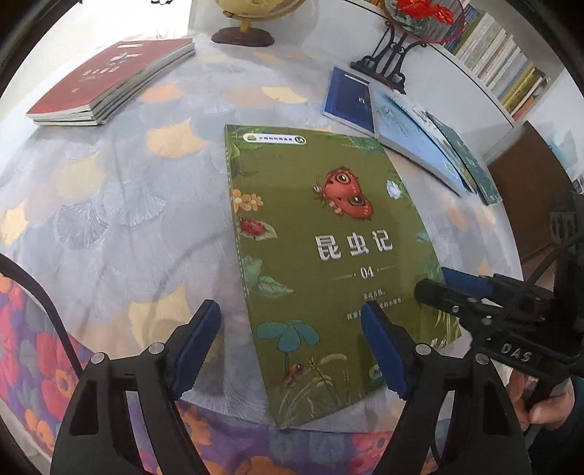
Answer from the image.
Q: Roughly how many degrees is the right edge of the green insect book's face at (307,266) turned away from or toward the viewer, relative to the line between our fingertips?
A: Away from the viewer by 14°.
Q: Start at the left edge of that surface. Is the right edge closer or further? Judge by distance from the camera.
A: Further.
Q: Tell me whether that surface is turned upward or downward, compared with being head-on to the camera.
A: Upward.
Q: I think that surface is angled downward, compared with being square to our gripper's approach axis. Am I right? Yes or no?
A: No.
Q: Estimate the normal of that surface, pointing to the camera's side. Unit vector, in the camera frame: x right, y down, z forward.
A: [0.27, -0.43, -0.86]
